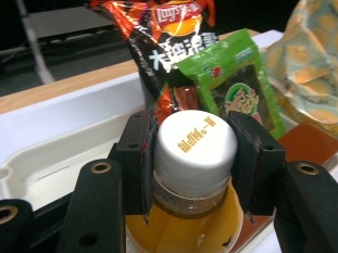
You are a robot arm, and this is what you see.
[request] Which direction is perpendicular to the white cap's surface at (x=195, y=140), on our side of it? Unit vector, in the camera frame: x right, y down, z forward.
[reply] [0.11, -0.70, -0.70]
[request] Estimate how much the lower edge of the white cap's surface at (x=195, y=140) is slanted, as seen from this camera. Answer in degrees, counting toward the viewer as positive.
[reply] 42
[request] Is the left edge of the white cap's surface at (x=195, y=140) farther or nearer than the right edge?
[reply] nearer
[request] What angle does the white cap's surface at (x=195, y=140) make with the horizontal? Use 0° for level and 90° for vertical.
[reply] 5 deg
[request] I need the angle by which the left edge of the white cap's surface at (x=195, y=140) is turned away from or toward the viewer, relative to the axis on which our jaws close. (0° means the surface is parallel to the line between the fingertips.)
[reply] toward the viewer by 6 deg
